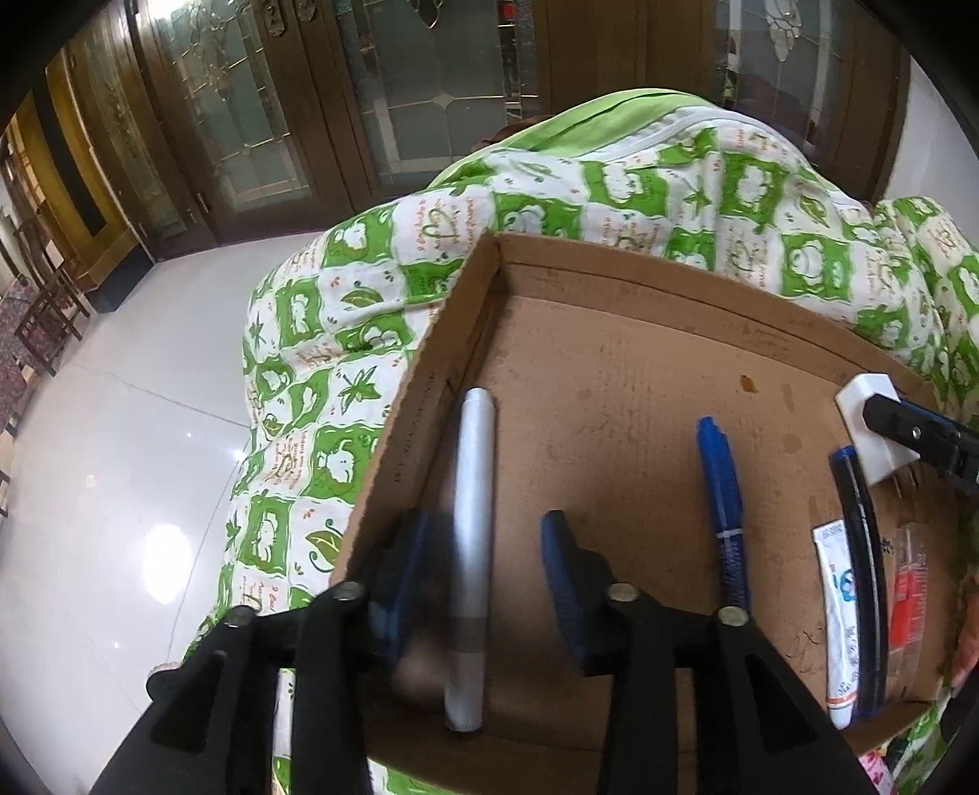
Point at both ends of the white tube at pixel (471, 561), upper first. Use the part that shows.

(478, 388) and (464, 731)

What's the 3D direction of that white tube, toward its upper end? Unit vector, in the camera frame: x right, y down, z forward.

(0.02, -0.85, 0.53)

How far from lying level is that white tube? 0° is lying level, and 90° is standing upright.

1 degree.

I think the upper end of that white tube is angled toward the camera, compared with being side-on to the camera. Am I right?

No.

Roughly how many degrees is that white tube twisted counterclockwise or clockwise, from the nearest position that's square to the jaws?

2 degrees clockwise.

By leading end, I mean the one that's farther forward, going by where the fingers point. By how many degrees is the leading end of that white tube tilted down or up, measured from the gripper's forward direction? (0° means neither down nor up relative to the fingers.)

46 degrees up.

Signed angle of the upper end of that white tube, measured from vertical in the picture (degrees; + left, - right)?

-2

